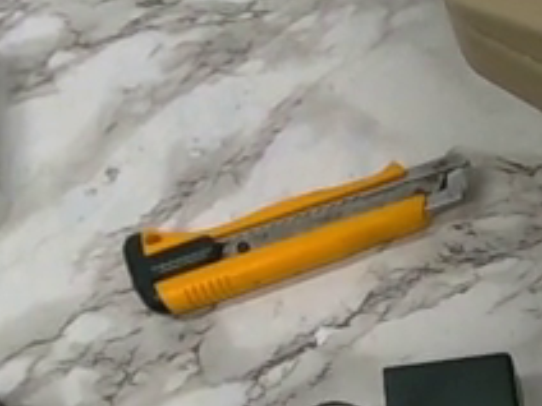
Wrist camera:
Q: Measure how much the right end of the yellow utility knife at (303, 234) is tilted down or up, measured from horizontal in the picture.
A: 19° up
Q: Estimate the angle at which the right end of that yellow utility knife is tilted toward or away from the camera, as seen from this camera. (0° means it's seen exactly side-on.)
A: 11° toward
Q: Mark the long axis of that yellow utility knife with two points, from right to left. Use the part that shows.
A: (472, 177) and (135, 290)
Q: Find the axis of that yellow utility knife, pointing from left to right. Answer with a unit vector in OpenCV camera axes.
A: [0.93, -0.32, -0.20]
